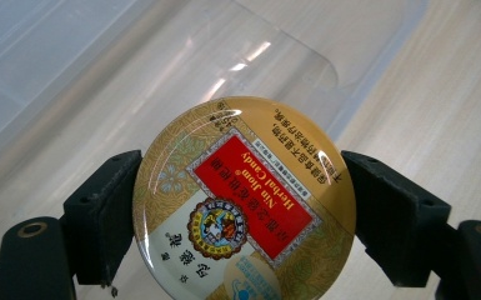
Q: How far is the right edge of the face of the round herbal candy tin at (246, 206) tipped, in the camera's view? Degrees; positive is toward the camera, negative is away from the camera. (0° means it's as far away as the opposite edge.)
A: -8
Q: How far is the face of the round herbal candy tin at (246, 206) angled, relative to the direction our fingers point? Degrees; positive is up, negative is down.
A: 26
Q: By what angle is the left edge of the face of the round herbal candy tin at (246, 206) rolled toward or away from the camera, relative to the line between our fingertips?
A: toward by 1 degree
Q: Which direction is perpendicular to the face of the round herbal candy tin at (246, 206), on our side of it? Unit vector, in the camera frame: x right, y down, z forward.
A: x=0.11, y=-0.14, z=-0.98
